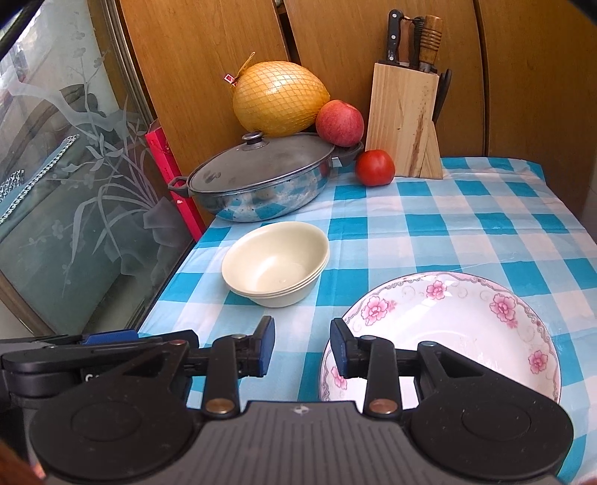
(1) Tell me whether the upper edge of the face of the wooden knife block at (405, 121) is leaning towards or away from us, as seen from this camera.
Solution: towards
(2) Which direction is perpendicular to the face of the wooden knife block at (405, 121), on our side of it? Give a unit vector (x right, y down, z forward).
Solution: [-0.38, 0.60, -0.70]
